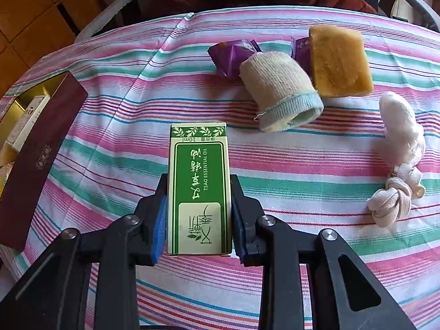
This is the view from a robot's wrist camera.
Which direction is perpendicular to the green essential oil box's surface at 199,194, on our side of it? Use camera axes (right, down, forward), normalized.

(0.02, -0.29, -0.96)

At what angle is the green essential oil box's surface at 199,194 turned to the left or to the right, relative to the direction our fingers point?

Left by 6 deg

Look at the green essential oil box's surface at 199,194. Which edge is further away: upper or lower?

Upper

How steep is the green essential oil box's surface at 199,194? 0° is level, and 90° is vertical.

14 deg

